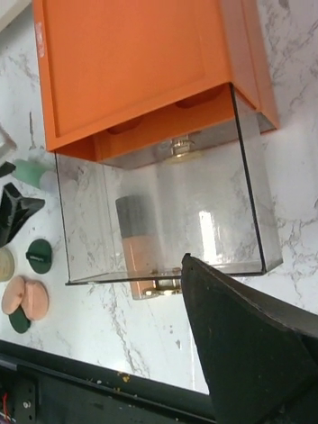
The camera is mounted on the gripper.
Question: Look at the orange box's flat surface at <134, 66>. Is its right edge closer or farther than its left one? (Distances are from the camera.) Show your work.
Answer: Normal (right, down, forward): x=-0.48, y=-0.05, z=-0.88
Result: Closer.

